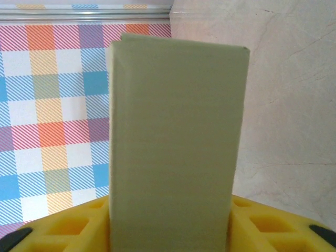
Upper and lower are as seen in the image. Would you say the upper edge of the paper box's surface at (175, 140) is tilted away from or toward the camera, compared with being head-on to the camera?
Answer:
toward
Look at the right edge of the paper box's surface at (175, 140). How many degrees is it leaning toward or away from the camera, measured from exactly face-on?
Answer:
away by 5°
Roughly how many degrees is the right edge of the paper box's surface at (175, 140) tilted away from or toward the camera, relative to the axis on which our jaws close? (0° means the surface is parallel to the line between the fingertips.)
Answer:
away by 3°
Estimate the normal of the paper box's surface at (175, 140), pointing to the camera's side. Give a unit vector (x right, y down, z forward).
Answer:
[0.06, 0.18, -0.98]
